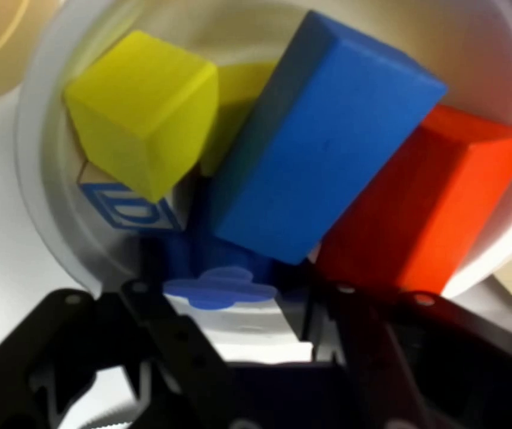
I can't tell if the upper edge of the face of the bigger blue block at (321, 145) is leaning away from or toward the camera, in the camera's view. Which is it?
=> toward
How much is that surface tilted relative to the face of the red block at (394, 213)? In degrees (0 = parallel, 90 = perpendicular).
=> 63 degrees
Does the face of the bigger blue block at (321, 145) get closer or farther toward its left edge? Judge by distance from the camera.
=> closer
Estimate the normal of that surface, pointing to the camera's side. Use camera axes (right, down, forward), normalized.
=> (0.10, 0.61, -0.79)
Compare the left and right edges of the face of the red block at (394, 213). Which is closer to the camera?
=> right
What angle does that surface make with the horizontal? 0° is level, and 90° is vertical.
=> 62 degrees
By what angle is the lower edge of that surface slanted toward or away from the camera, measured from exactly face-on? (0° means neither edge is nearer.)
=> 0 degrees
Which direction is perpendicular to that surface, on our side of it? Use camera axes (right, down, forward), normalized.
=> (-0.74, 0.00, -0.67)
